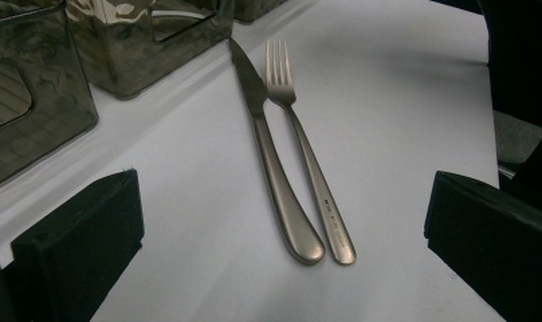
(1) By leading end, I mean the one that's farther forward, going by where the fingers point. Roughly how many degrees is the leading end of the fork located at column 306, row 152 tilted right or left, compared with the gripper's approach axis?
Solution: 13 degrees left
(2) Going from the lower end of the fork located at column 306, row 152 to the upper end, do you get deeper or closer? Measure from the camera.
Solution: deeper
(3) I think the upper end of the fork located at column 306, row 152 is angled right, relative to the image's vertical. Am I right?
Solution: nope
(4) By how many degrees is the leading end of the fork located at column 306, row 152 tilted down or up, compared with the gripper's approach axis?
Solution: 33 degrees up
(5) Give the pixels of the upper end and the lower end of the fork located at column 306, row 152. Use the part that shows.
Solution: column 263, row 43 and column 350, row 264
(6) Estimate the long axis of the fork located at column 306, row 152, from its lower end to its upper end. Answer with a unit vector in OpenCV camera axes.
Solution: (-0.21, -0.76, 0.62)
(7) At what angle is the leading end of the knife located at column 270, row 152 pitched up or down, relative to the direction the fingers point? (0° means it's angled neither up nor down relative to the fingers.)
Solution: 32 degrees up
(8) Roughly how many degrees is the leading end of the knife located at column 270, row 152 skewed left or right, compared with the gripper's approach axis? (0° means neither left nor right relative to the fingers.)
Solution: 13 degrees left
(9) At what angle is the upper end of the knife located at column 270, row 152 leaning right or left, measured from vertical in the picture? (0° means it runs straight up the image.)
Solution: 17 degrees left
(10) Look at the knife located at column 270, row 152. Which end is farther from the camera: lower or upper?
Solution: upper
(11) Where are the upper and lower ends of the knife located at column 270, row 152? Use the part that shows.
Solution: column 235, row 37 and column 304, row 266
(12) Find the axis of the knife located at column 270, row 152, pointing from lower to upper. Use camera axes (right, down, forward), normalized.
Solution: (-0.22, -0.74, 0.63)
